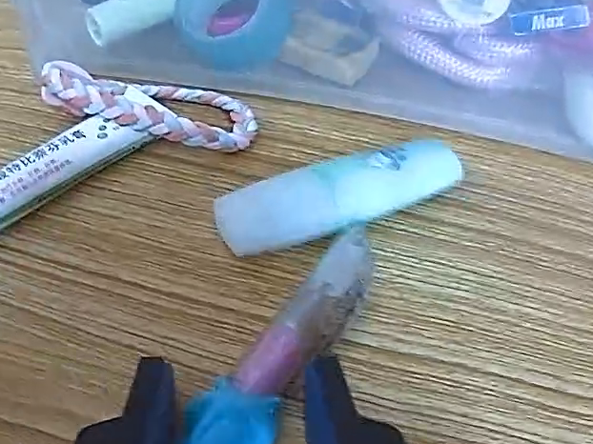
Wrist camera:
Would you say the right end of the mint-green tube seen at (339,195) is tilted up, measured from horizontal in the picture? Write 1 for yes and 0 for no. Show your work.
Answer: Ends: right (459,156); left (218,234)
Result: 1
